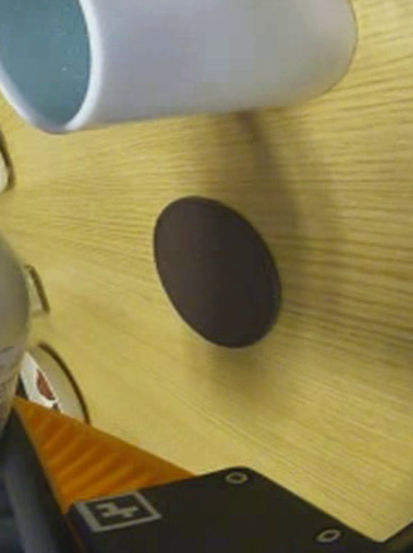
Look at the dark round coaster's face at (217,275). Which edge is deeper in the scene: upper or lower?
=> Lower.
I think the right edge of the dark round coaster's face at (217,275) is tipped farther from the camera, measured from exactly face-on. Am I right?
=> No.
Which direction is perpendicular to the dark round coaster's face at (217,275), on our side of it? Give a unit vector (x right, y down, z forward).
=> x=-0.68, y=0.38, z=-0.62
